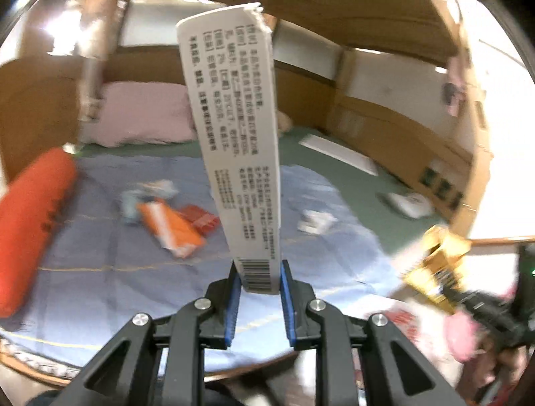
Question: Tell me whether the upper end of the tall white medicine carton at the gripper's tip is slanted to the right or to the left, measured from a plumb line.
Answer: to the left

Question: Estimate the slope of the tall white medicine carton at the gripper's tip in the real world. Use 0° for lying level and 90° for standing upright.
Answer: 71°

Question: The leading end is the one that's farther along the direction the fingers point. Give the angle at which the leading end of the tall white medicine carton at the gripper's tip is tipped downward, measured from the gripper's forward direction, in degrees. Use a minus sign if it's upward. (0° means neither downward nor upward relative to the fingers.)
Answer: 66

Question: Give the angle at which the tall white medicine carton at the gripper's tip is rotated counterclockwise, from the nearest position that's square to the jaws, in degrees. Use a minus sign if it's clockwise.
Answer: 8

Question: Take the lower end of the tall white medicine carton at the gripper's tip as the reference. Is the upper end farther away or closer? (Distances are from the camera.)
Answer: closer

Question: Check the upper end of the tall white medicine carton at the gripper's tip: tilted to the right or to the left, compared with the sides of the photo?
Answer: to the left

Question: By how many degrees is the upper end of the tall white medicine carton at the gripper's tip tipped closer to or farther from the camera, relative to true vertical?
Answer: closer to the camera by 3°

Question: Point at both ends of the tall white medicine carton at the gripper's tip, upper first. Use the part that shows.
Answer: 215,7 and 265,297

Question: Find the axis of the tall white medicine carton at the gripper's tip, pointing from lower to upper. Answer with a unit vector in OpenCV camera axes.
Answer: (-0.09, -0.80, -0.59)

